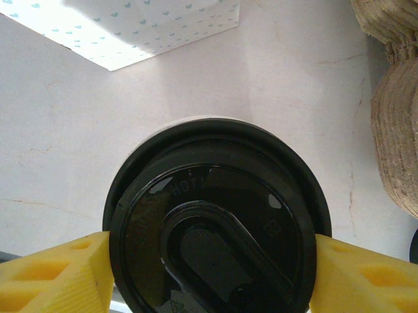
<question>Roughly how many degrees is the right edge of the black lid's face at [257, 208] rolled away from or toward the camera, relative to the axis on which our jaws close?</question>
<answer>2 deg toward the camera</answer>
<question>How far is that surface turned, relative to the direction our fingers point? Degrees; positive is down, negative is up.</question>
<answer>-27</answer>
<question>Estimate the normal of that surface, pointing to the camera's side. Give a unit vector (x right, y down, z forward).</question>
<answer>(-0.05, 0.00, -1.00)</answer>
